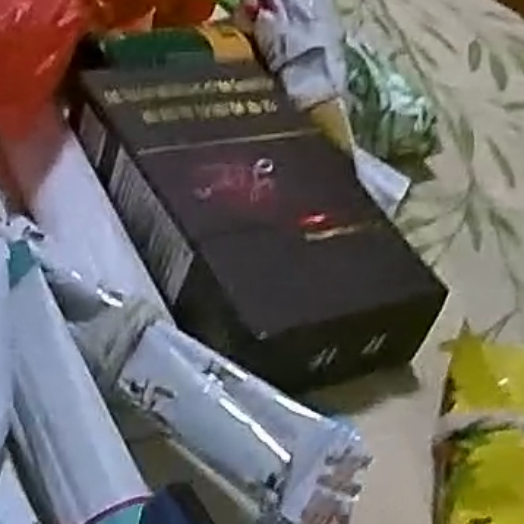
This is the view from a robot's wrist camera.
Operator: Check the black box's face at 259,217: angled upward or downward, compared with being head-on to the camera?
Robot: Up.
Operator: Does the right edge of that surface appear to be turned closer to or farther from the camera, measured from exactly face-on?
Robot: Farther.
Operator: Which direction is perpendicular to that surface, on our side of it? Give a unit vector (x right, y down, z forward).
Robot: [0.33, -0.69, -0.65]
